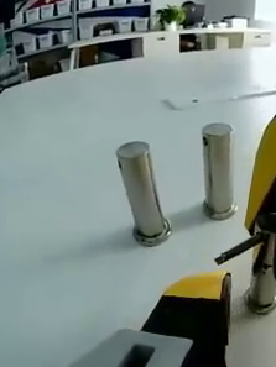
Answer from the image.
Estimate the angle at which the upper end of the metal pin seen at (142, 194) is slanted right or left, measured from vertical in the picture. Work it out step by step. Ends: upper (131, 142); lower (155, 245)
Result: 13° left
